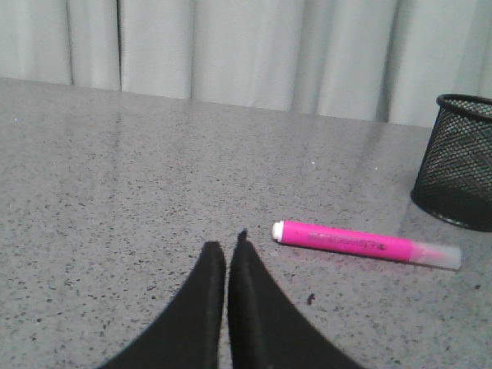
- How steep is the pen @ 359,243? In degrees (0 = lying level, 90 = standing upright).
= 1°
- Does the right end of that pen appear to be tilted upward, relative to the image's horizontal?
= no
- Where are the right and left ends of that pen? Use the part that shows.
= 460,259 and 272,229
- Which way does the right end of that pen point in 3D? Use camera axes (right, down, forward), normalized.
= (0.99, 0.15, 0.04)
